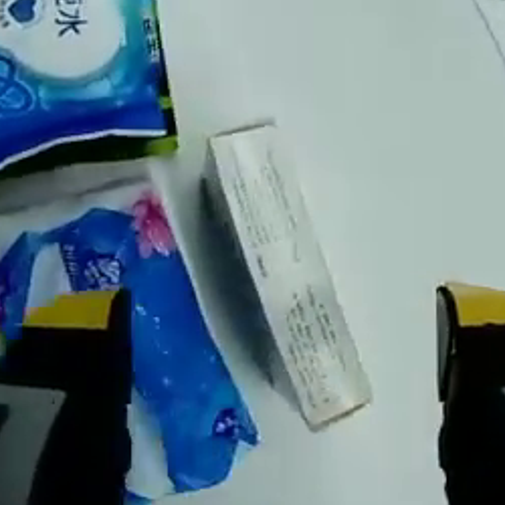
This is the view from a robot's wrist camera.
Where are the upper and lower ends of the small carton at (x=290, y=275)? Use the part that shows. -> (x=241, y=128) and (x=342, y=418)
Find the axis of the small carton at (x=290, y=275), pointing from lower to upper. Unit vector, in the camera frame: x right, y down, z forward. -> x=-0.30, y=-0.95, z=0.00
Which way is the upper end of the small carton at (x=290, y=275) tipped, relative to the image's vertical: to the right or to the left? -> Left.
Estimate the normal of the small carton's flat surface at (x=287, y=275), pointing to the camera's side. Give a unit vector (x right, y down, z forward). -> x=0.23, y=-0.08, z=-0.97
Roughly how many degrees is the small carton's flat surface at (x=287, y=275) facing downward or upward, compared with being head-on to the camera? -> Up by 2°.
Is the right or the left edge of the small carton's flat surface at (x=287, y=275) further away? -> Right.
